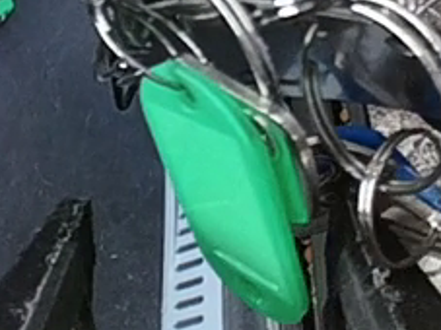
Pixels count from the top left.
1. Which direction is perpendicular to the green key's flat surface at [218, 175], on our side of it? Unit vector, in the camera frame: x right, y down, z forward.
(-0.73, 0.44, -0.52)
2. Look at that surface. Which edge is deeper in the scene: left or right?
the left edge
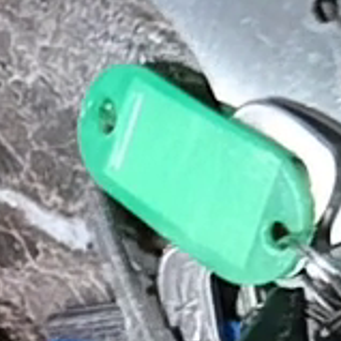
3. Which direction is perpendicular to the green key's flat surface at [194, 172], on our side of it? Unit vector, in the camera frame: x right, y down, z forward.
(-0.60, 0.08, -0.80)
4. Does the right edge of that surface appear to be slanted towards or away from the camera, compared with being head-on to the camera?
towards the camera
